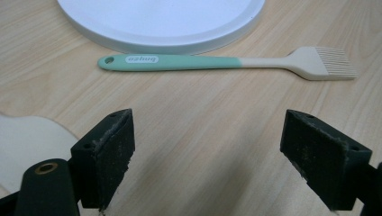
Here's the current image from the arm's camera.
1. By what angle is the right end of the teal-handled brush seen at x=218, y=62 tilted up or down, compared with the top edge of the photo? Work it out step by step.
Ends: right x=359, y=62; left x=98, y=63
Result: 0 degrees
